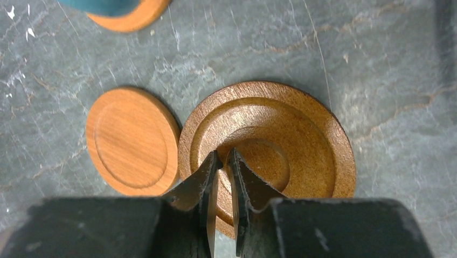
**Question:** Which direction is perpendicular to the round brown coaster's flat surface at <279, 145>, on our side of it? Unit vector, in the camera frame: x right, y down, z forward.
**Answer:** x=-0.34, y=0.22, z=-0.91

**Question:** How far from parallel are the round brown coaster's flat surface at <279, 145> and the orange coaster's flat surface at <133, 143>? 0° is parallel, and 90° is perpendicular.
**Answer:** 1 degree.

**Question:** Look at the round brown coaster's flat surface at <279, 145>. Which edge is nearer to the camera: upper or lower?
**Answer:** The upper edge.

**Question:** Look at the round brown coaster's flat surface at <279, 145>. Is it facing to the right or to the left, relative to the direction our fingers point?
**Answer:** To the left.

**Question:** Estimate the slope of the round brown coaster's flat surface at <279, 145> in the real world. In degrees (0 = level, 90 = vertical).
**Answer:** 1 degree.

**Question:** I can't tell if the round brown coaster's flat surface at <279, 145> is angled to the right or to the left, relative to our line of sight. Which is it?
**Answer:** To the left.

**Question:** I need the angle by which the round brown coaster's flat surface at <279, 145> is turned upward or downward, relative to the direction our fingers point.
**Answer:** Upward by 37 degrees.

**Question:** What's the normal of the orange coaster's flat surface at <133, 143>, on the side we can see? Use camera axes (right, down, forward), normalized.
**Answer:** x=-0.35, y=0.22, z=-0.91

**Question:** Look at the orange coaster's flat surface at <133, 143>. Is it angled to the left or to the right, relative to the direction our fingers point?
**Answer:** To the left.

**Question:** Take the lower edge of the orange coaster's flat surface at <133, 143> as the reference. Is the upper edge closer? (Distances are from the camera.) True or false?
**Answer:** True.

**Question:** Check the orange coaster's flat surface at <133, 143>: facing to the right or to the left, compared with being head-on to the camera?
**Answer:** To the left.

